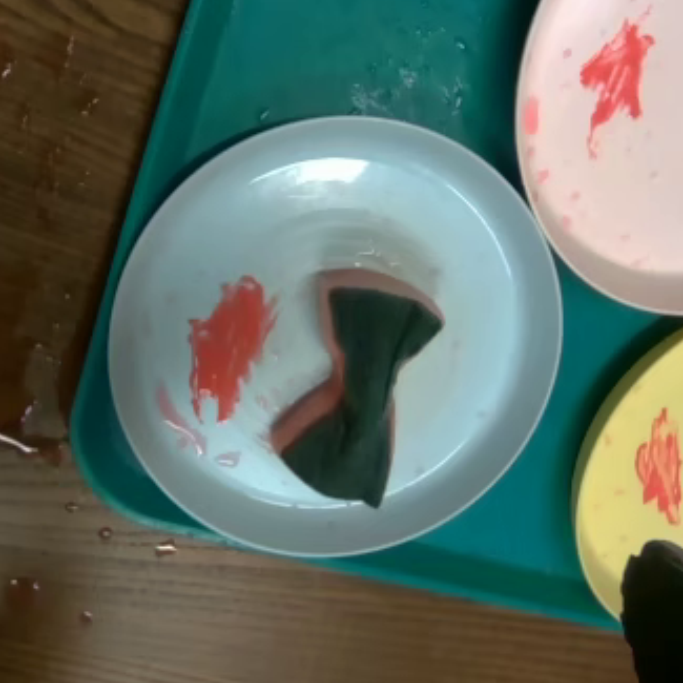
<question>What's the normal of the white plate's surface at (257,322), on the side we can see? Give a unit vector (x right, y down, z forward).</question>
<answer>[0.20, 0.30, -0.93]</answer>
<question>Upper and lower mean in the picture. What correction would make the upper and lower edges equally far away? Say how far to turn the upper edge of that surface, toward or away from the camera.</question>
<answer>Turn it away from the camera by 16°.</answer>
